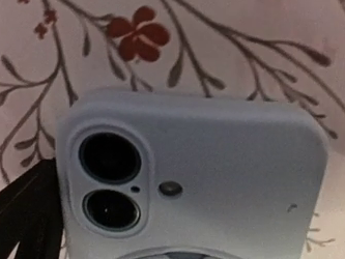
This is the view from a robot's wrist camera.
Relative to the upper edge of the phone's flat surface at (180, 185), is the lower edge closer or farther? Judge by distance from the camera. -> farther
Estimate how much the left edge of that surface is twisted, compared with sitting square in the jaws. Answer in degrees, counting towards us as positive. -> 6
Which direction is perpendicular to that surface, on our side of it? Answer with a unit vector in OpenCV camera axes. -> x=-0.01, y=0.38, z=-0.93
